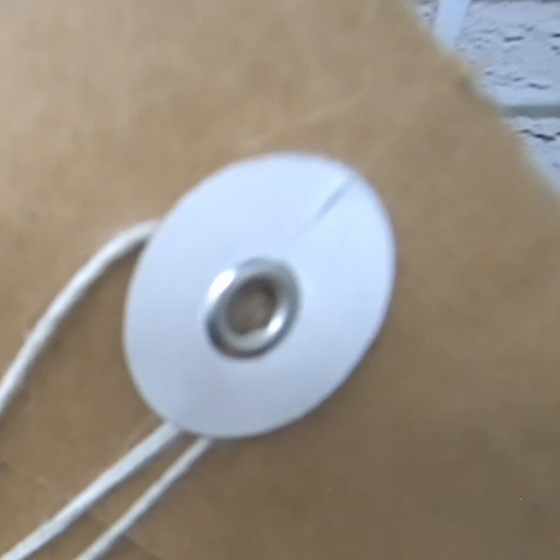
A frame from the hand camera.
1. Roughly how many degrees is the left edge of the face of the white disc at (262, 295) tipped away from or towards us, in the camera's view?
Towards by 21 deg.
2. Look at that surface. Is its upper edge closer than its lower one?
Yes.
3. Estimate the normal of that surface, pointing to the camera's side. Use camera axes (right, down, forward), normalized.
x=0.37, y=0.14, z=-0.92
